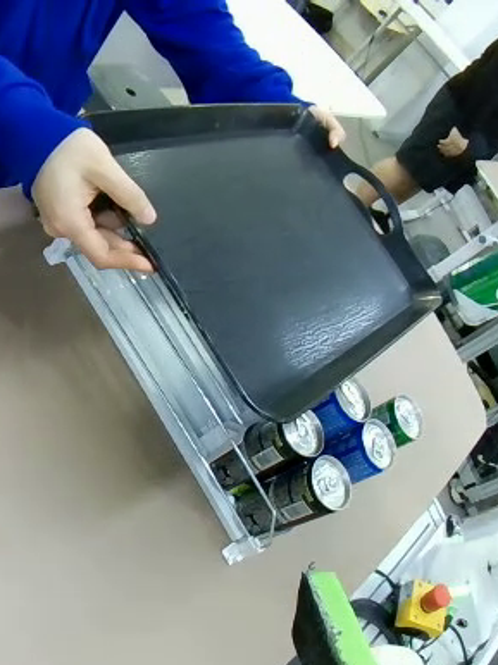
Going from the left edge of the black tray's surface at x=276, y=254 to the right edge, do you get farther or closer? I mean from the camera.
Farther.
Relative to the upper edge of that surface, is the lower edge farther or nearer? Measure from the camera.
Nearer.
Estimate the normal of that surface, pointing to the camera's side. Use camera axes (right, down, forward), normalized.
(0.60, -0.46, -0.66)
